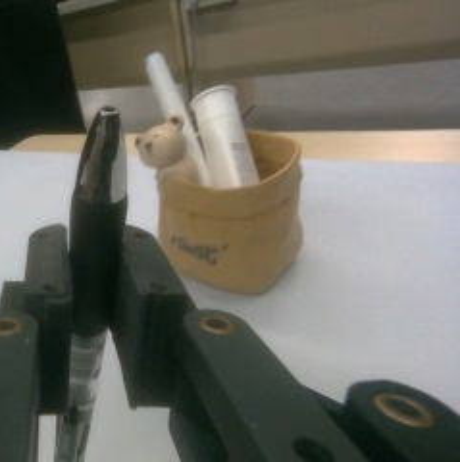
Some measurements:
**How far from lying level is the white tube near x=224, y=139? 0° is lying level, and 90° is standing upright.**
41°.

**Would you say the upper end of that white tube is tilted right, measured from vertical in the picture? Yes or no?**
No.

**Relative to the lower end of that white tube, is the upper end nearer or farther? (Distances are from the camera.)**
Farther.

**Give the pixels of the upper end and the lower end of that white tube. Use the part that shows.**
x=210, y=89 and x=237, y=188

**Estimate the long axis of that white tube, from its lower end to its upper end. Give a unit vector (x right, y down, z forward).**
x=-0.23, y=-0.95, z=0.22

